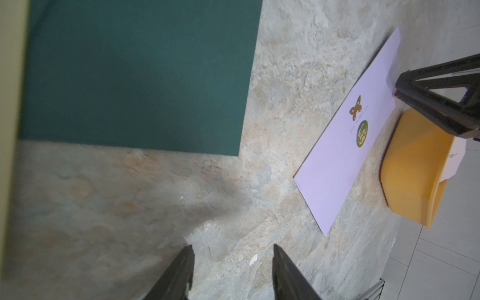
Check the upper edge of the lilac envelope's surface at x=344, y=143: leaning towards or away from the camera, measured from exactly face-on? Towards the camera
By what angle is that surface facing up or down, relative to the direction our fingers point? 11° up
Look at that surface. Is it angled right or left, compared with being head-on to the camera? Right
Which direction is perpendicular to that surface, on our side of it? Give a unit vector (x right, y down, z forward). [0.59, 0.19, -0.78]
